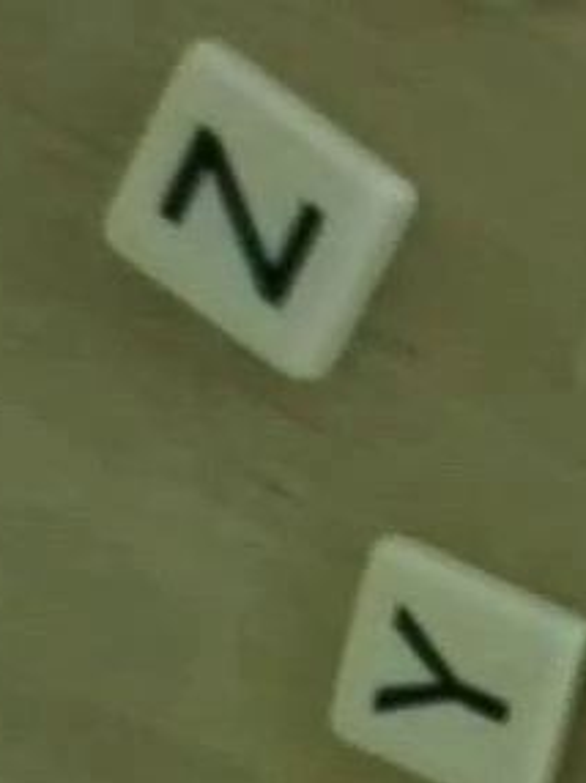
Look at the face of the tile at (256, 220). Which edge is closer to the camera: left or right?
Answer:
Right
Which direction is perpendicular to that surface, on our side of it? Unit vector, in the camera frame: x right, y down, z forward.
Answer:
(-0.54, 0.07, -0.84)
